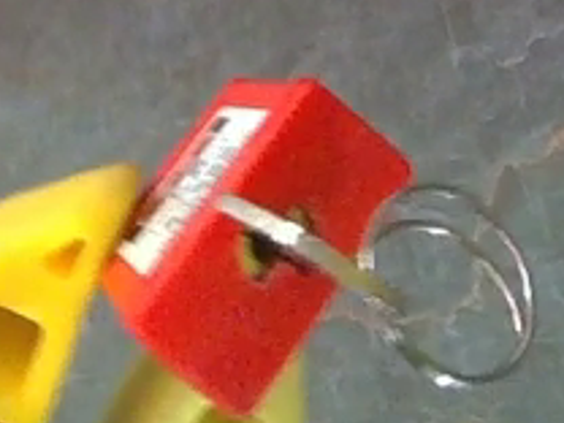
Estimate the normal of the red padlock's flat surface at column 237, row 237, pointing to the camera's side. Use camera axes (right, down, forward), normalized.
[0.31, 0.18, -0.93]
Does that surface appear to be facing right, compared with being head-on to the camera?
yes
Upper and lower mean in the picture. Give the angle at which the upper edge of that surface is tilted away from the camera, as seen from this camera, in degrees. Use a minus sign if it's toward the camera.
-12
